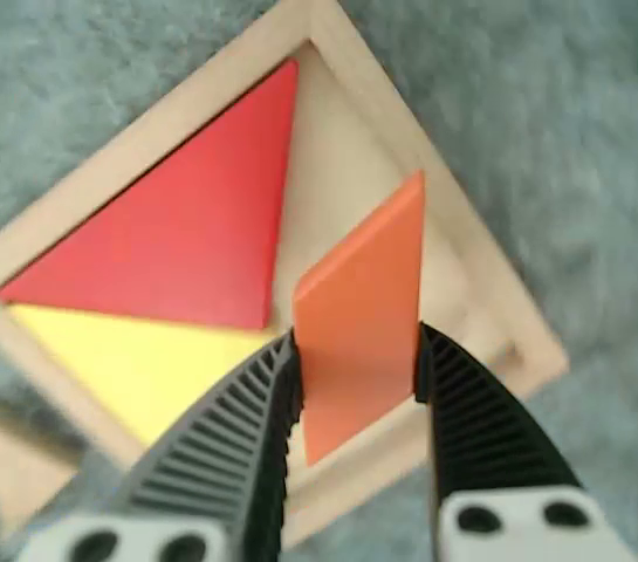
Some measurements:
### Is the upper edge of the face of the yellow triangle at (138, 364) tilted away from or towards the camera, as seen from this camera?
Towards.

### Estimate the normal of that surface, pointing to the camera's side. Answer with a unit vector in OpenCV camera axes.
(-0.06, 0.34, -0.94)

